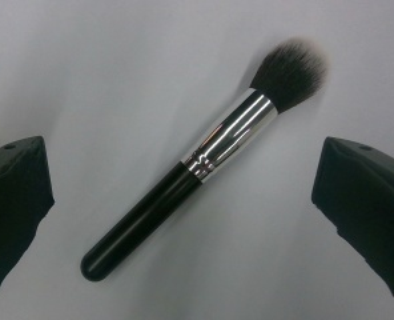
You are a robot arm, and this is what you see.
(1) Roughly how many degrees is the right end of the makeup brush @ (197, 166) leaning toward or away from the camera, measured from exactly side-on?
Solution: 2 degrees toward
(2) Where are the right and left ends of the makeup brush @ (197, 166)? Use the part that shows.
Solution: (317, 49) and (85, 275)
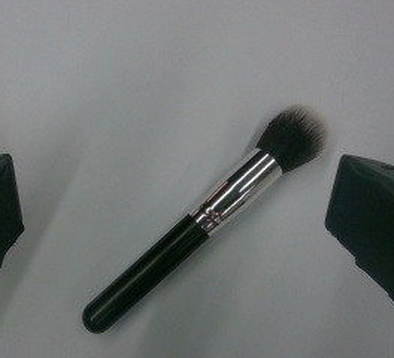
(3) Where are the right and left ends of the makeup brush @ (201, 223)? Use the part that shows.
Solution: (318, 116) and (86, 327)
